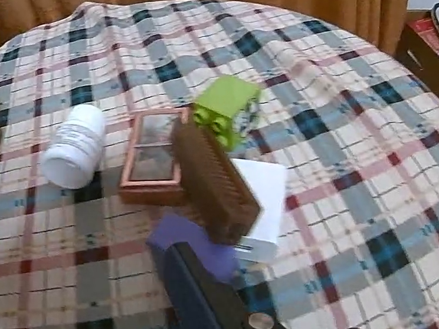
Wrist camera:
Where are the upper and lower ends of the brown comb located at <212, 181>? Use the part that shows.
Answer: <182, 121> and <240, 241>
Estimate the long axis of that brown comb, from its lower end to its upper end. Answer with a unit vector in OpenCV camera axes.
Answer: (-0.30, -0.53, 0.79)
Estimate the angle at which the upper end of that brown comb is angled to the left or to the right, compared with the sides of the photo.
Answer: to the left by 25°
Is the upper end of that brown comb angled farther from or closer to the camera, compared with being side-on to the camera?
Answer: farther from the camera
